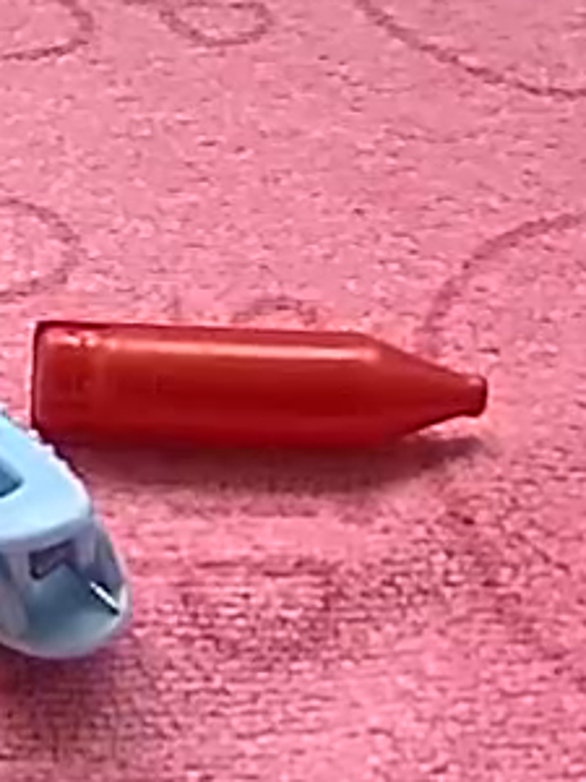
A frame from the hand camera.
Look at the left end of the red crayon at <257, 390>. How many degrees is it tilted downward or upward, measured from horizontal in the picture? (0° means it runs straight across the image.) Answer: Up by 2°.
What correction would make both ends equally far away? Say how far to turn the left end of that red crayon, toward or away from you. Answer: Turn it away from me by 4°.
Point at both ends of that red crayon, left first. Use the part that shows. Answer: <29, 380> and <485, 400>
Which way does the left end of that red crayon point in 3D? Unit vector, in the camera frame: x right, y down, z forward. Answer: (-1.00, -0.04, -0.09)
